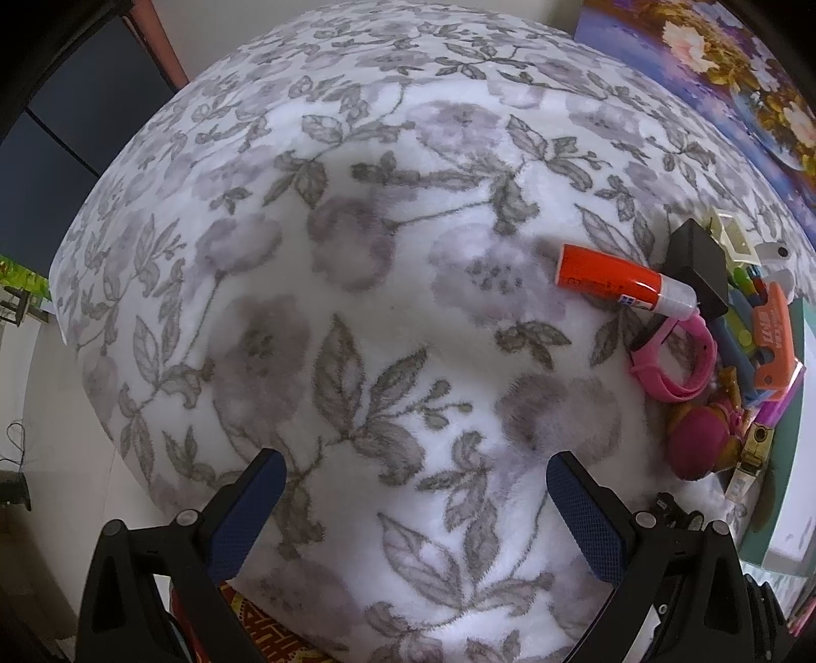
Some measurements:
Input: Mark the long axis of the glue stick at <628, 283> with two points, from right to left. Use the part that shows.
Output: <696, 309> and <557, 263>
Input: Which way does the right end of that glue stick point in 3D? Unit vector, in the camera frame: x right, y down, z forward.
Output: [0.91, 0.23, -0.35]
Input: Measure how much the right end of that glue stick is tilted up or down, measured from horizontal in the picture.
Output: down by 18°
